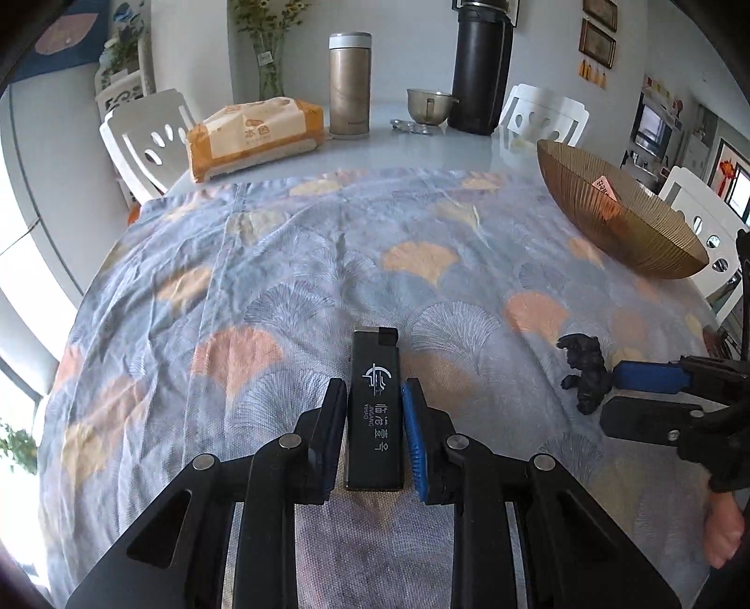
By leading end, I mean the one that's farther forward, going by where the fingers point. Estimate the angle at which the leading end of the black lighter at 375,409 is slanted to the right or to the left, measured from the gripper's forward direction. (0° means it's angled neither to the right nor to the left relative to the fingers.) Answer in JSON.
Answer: {"direction": "right", "degrees": 2}
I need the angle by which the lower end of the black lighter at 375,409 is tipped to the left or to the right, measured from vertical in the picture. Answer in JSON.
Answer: {"direction": "left", "degrees": 1}
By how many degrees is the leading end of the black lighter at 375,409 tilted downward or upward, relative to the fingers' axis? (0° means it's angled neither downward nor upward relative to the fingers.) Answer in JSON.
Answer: {"direction": "up", "degrees": 32}
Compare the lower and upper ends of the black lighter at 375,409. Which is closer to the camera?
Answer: lower
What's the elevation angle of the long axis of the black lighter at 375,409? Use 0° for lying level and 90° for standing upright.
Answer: 2°
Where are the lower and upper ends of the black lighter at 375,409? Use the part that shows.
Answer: 373,491 and 376,327
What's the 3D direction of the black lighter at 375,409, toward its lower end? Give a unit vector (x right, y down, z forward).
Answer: x=-0.01, y=0.71, z=-0.70
